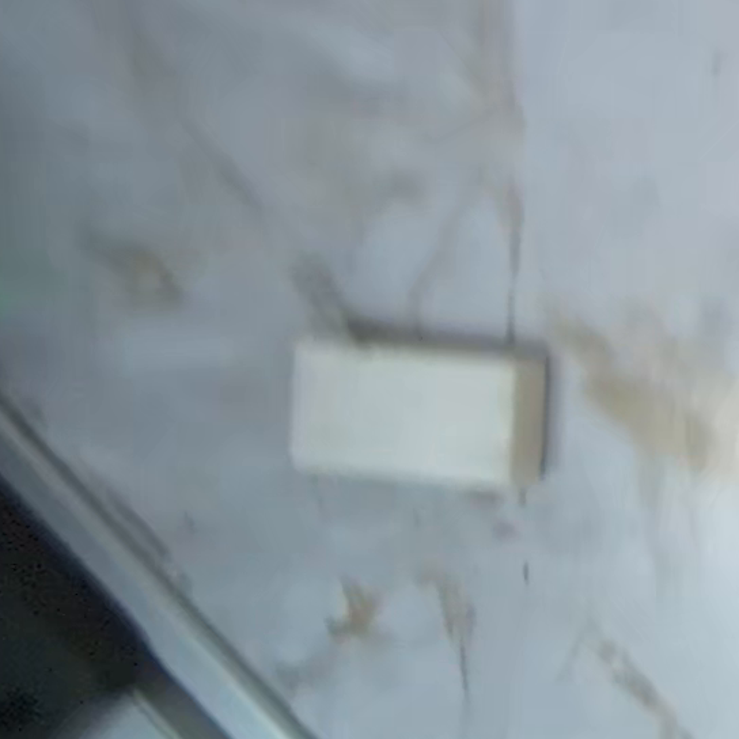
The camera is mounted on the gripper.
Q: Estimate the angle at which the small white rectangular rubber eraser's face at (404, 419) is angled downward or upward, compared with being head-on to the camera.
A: 7° down
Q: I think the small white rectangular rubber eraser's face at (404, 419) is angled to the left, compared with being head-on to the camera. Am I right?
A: Yep
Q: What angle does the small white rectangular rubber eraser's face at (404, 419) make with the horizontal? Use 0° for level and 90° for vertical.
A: 1°
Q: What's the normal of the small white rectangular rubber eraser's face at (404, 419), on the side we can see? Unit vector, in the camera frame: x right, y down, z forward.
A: x=-0.67, y=0.05, z=-0.74
